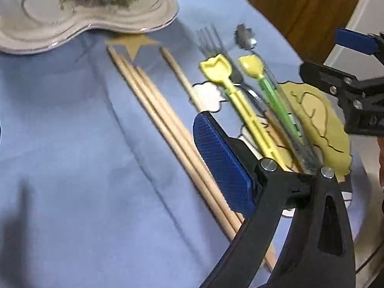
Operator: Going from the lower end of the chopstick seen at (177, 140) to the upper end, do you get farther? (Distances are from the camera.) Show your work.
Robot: Ends: upper (112, 43); lower (237, 236)
Axis, lower to upper (right, down, forward): x=-0.56, y=-0.81, z=0.18
Result: Yes
